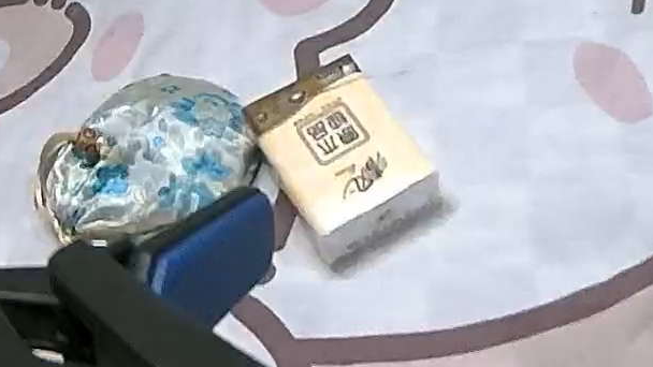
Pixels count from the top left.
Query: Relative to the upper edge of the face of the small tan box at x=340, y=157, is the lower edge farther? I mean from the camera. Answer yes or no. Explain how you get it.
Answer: Normal (right, down, forward): (-0.22, -0.47, -0.86)
Result: no
